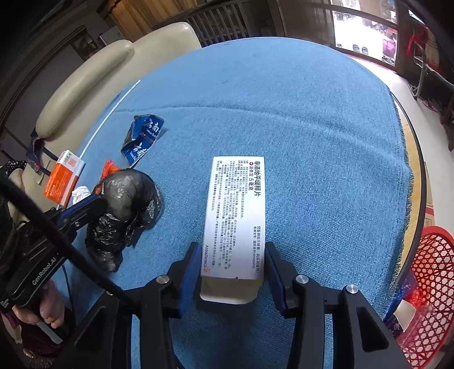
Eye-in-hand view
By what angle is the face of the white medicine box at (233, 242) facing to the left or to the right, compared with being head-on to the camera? to the left by 8 degrees
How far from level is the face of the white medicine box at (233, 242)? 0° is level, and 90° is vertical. 11 degrees
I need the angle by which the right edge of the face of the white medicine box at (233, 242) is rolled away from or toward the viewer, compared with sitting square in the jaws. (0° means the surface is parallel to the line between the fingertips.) toward the viewer by 9 degrees
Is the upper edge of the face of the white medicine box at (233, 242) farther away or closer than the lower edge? farther away
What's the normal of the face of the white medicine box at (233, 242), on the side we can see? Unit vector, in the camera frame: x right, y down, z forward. [-0.16, -0.59, -0.79]
